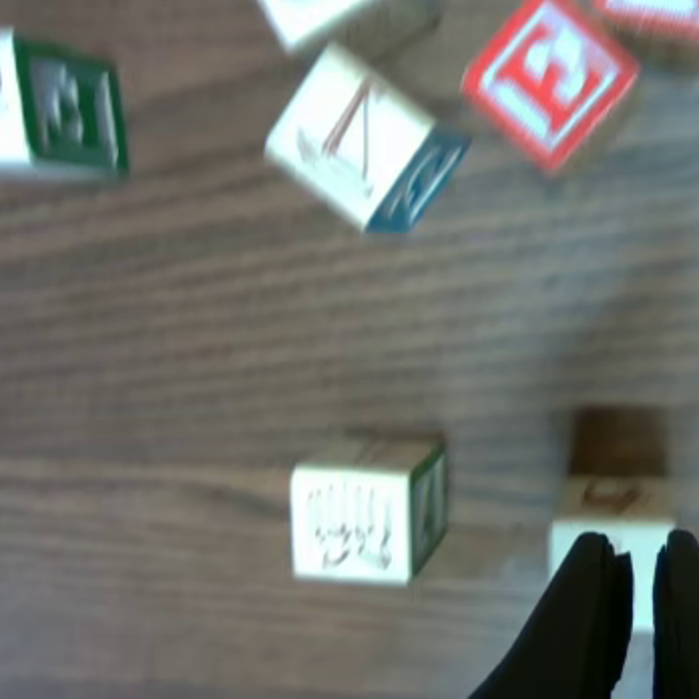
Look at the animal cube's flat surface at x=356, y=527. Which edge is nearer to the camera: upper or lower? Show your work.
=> Normal (right, down, forward): x=-0.45, y=0.15, z=-0.88
Result: upper
